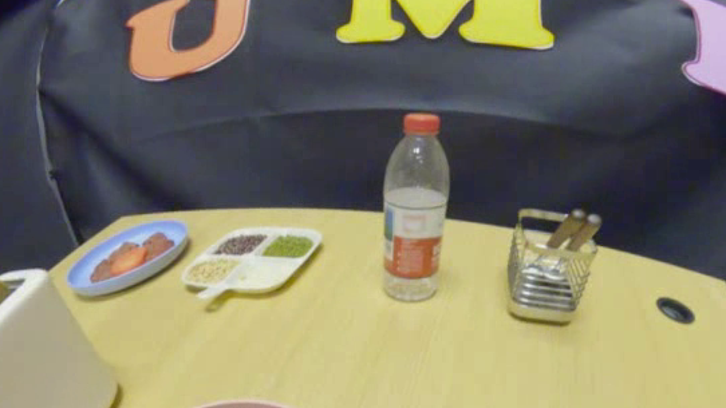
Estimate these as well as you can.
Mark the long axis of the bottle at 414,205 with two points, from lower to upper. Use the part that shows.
408,300 and 421,113
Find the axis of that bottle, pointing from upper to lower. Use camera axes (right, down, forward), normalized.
x=0.01, y=0.96, z=0.27
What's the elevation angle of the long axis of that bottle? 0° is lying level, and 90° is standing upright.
85°.
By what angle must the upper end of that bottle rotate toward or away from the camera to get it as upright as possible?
Turn it toward the camera by 5°.
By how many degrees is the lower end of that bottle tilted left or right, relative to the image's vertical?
Left by 4°.
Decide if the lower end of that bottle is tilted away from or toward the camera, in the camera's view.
Away.
